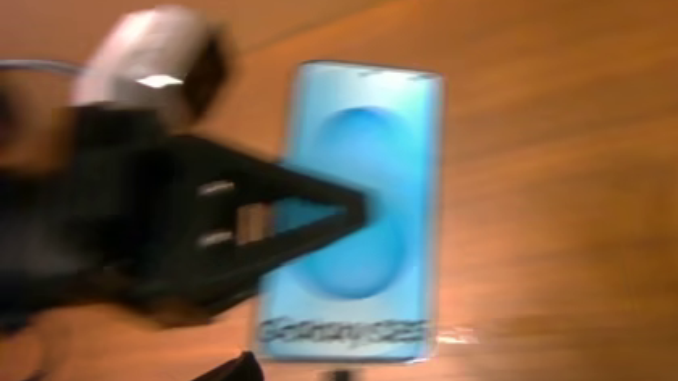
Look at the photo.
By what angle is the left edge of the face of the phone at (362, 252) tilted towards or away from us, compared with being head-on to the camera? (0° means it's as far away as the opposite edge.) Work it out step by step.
Normal (right, down, forward): [-0.09, -0.41, -0.91]
Result: away from us by 3 degrees
